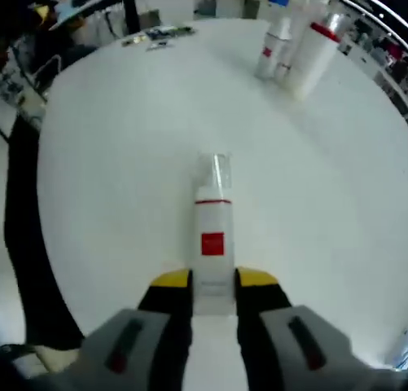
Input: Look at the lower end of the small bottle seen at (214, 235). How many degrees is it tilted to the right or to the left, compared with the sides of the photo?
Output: 1° to the left.
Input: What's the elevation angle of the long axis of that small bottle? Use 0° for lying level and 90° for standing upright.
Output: 3°.
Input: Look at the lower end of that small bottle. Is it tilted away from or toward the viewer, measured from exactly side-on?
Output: Toward the viewer.
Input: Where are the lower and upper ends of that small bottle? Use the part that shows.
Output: (211, 315) and (215, 154)
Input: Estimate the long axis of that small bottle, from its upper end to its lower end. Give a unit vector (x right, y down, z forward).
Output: (-0.05, 0.93, -0.36)
